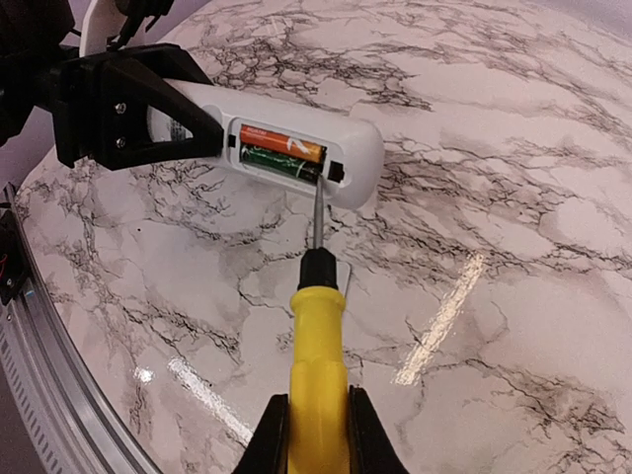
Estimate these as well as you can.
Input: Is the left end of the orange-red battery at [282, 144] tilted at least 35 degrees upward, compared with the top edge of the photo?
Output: No.
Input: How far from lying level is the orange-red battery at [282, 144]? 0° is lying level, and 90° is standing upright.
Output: 10 degrees.
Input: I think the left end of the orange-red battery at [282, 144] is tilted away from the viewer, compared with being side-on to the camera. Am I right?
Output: Yes.
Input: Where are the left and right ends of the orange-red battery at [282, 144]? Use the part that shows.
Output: [240, 132] and [324, 156]
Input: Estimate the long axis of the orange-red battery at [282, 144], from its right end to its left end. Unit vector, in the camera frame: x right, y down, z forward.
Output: [-0.91, -0.35, 0.22]
